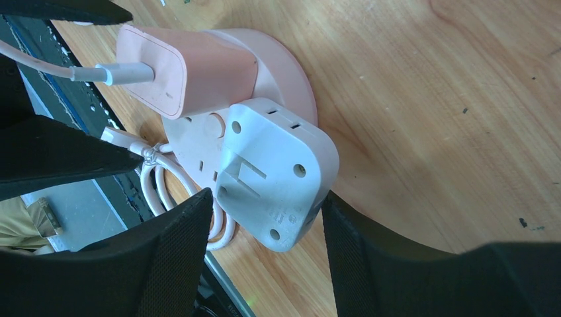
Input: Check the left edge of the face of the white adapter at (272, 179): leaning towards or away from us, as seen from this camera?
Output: away
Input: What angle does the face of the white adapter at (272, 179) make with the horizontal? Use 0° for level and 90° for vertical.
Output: 3°
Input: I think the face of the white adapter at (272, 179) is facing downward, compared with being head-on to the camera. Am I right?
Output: yes
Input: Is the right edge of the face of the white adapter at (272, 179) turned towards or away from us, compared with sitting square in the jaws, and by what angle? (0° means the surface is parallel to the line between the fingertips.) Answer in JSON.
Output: {"direction": "towards", "degrees": 36}
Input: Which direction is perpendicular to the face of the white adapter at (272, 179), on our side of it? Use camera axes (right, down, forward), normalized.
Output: (-0.59, 0.31, -0.74)
